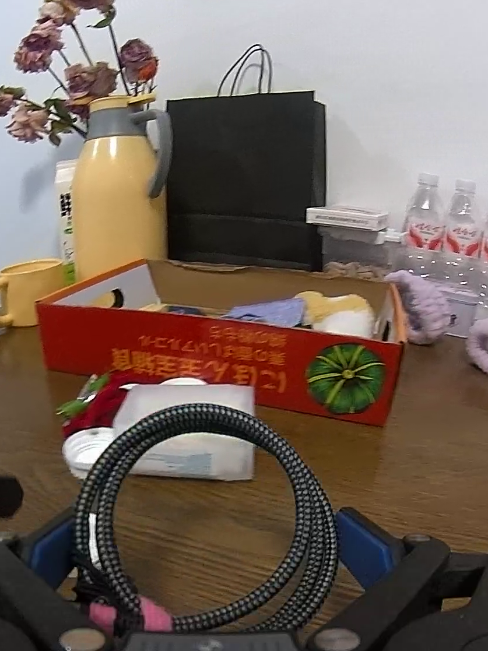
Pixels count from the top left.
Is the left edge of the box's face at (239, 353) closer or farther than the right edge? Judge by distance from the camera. farther
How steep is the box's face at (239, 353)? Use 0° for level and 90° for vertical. 88°
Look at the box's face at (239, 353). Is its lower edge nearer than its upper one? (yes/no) no
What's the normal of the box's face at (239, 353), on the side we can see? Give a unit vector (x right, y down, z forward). (-0.28, 0.33, -0.90)
